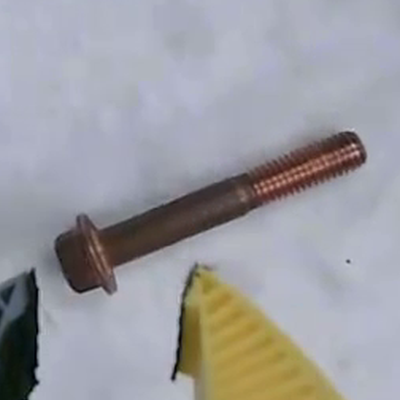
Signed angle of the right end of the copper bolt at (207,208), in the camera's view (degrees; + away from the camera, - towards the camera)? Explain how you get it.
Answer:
Ends: right (363,143); left (61,268)
Axis, left to right (right, down, forward): (0.92, -0.39, -0.01)
Result: 0
